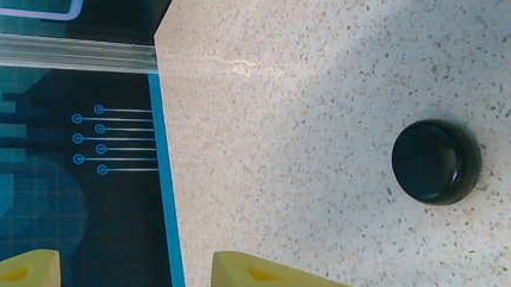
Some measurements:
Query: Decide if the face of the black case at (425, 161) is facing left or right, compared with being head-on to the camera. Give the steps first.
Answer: Normal (right, down, forward): x=-0.85, y=-0.03, z=-0.53
Result: left
